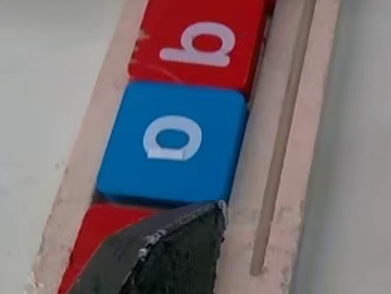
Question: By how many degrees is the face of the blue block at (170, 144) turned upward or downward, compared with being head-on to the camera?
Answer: 25 degrees upward

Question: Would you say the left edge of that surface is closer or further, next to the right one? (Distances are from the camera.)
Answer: Further

